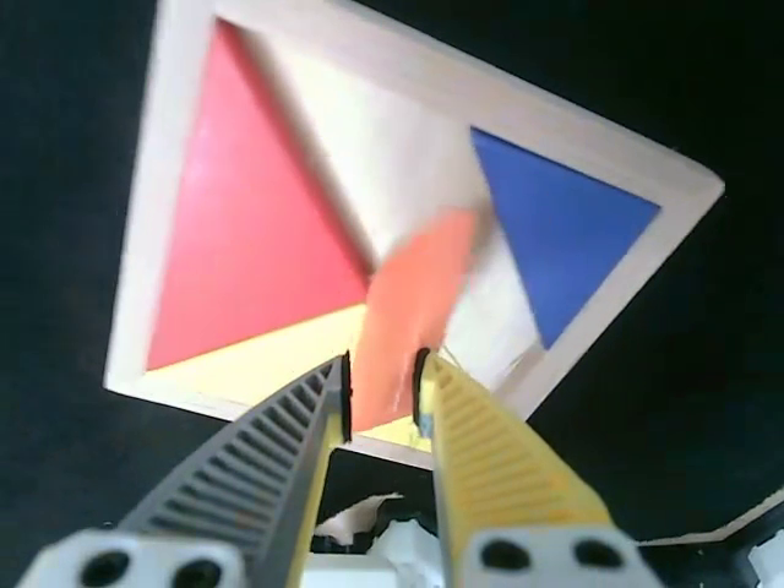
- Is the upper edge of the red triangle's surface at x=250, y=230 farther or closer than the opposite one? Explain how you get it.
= Normal (right, down, forward): x=-0.02, y=0.64, z=-0.77
Result: closer
